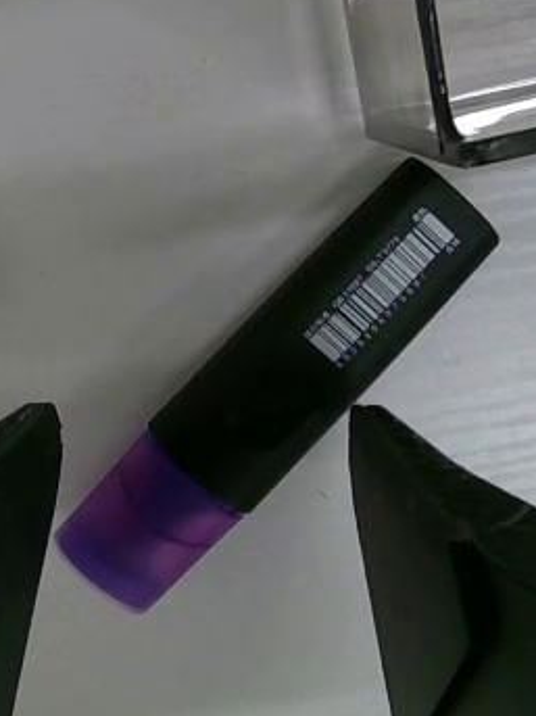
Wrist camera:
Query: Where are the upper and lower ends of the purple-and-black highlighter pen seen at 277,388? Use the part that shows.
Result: 458,193 and 94,585
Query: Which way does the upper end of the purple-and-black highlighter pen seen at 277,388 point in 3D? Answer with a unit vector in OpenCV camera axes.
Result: [0.67, -0.73, -0.15]
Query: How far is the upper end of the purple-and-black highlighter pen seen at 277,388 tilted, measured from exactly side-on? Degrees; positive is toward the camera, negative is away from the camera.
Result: 11
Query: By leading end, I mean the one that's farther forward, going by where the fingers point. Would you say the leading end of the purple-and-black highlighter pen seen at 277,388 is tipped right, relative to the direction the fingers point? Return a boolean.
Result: True
